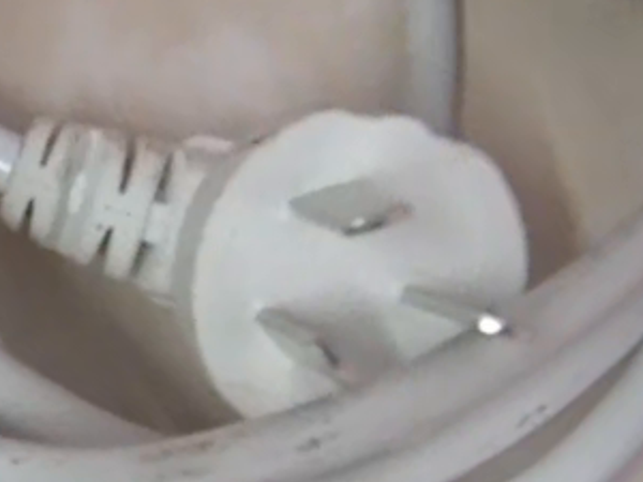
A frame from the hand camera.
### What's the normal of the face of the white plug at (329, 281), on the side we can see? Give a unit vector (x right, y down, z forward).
[0.31, 0.08, -0.95]

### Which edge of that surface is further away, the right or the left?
Right.

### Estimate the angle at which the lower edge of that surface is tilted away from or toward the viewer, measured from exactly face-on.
Away by 6°.

